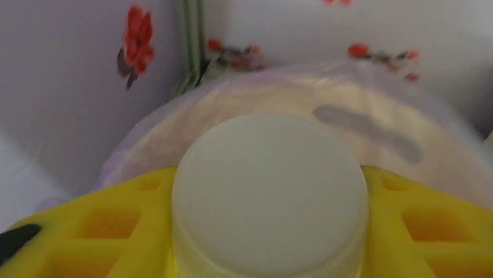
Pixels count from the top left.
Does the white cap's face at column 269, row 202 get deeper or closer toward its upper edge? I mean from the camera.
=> Deeper
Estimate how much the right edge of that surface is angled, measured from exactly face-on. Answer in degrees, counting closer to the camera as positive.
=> -2
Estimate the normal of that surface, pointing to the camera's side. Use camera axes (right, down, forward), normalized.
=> [-0.01, -0.66, -0.75]
